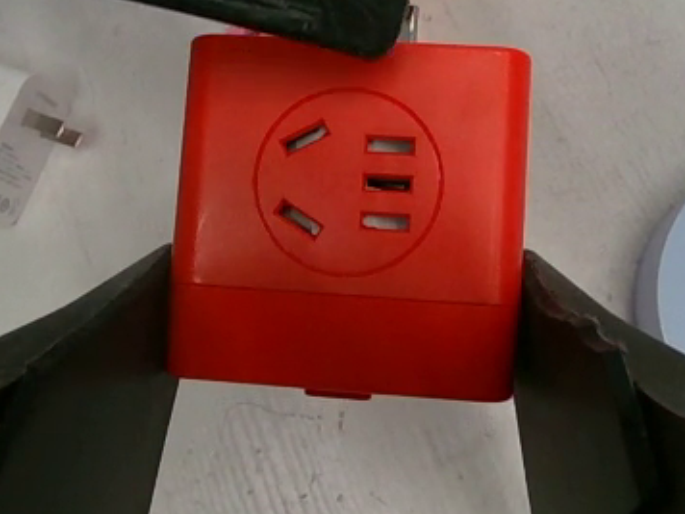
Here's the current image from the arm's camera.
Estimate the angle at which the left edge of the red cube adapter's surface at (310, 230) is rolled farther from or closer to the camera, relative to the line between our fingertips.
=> 3 deg farther from the camera
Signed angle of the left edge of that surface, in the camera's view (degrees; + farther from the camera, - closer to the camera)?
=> 8
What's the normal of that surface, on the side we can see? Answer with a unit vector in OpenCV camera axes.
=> [-0.09, 0.03, -1.00]
